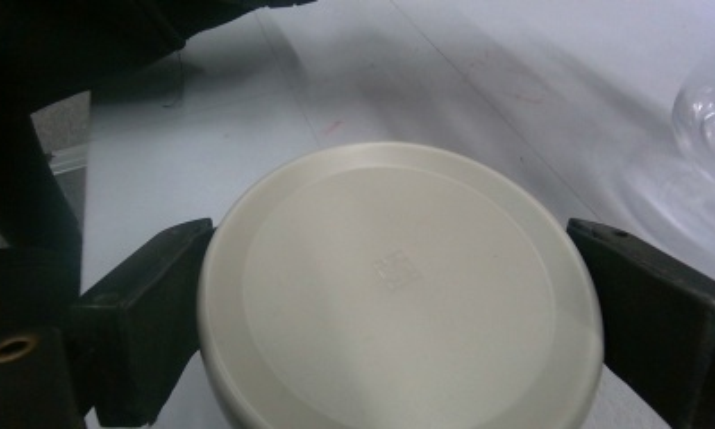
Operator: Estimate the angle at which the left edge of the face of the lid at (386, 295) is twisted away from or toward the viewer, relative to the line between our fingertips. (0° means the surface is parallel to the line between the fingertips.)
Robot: Toward the viewer by 2°
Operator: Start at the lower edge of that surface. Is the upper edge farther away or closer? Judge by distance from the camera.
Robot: Farther away
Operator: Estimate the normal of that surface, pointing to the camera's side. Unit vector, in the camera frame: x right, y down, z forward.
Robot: x=0.06, y=-0.60, z=-0.79
